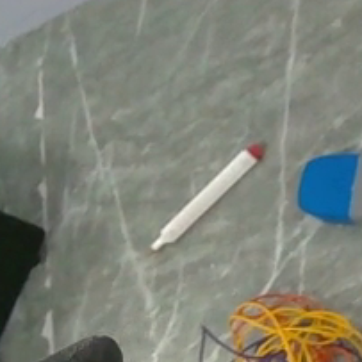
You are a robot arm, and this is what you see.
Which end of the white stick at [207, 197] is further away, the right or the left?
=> the left end
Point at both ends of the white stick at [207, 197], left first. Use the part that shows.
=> [152, 250] and [261, 145]
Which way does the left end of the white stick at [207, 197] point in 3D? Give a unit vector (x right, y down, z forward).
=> [-0.69, 0.69, 0.22]
